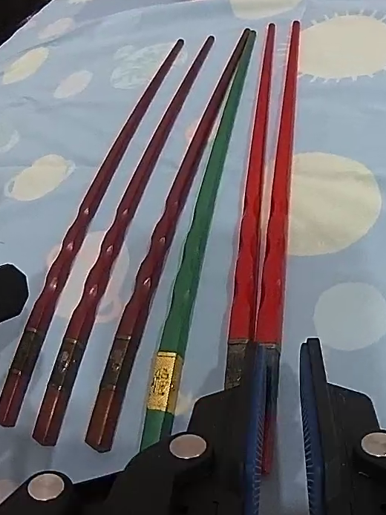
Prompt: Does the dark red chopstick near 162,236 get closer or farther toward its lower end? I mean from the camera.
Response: Closer.

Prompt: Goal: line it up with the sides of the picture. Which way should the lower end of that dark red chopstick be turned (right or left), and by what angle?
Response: Turn it right by 20 deg.

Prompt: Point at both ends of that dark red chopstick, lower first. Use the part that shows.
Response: 94,449 and 249,29

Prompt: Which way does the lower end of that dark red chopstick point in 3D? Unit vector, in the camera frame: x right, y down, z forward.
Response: (-0.26, 0.83, -0.49)

